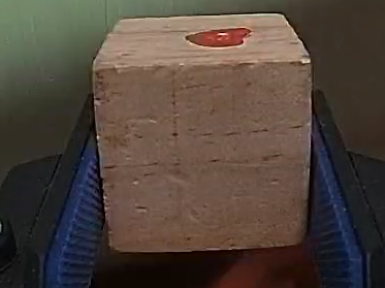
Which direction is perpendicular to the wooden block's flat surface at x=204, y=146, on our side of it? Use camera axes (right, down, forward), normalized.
[-0.06, 0.27, -0.96]
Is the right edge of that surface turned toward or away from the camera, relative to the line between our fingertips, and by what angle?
3 deg toward.
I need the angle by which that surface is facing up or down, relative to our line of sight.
16 deg down.
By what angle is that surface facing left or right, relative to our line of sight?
3 deg left.
